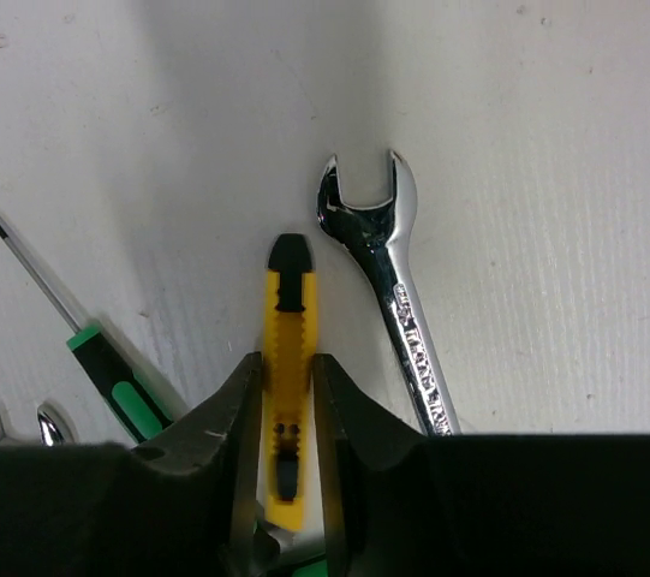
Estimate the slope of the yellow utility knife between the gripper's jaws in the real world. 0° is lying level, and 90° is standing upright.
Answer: 3 degrees
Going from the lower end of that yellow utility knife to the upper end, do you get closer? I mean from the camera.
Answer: Yes
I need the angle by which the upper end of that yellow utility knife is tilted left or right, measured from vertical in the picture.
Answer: Right by 2 degrees
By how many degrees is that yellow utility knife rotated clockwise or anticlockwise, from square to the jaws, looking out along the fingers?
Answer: Clockwise by 4 degrees
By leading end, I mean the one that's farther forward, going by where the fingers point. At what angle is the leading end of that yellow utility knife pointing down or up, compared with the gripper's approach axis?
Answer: Up by 53 degrees
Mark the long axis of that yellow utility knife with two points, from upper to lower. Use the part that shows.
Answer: [293, 234] and [280, 530]
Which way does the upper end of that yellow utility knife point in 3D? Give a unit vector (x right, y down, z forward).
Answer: (0.06, -0.98, -0.18)
